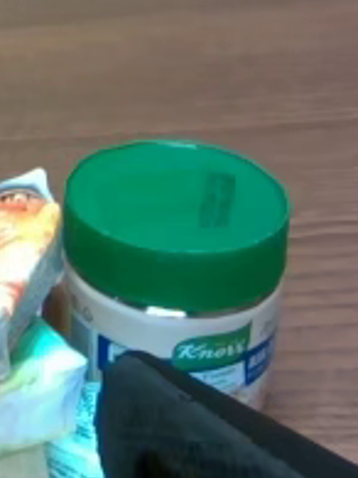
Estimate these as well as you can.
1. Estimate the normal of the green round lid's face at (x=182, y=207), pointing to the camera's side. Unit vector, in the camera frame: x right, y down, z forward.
(0.06, -0.78, -0.62)
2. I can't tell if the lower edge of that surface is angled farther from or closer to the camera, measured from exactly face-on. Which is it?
Closer
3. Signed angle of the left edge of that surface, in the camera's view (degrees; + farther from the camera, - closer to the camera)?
-6
